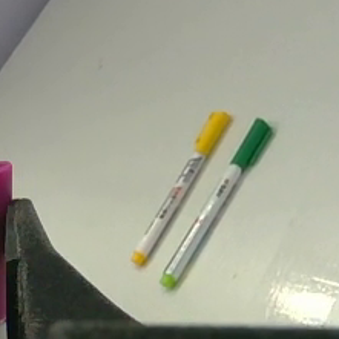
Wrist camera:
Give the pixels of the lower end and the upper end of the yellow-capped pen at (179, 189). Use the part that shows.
(136, 264) and (224, 112)
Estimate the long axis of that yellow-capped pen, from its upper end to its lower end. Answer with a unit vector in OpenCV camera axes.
x=-0.46, y=0.82, z=-0.35
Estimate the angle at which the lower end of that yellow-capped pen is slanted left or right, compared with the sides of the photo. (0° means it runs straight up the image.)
30° left
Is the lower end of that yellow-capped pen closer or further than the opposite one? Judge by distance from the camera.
closer
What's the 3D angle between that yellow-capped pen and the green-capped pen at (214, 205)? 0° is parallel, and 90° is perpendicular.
3°
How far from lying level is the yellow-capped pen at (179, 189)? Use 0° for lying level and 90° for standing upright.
1°
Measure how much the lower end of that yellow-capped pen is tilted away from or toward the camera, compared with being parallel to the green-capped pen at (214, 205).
2° toward the camera
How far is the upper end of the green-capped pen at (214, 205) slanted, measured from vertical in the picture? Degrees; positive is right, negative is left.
32
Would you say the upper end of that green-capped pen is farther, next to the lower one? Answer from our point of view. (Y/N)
Y
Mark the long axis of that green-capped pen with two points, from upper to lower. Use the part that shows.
(266, 122) and (164, 286)
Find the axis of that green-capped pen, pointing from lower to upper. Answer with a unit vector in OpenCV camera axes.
x=0.51, y=-0.80, z=0.31
